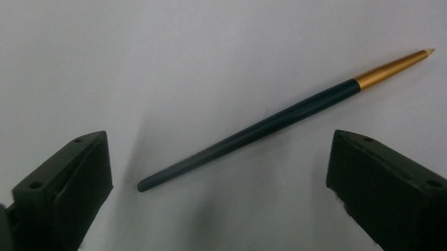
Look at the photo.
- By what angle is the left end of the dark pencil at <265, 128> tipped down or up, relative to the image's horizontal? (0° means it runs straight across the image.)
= 25 deg down
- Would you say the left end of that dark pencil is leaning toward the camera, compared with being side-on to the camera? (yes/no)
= yes
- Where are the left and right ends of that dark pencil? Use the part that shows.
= <137, 188> and <432, 48>
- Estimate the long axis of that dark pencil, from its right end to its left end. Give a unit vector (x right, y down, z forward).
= x=-0.90, y=0.43, z=-0.11
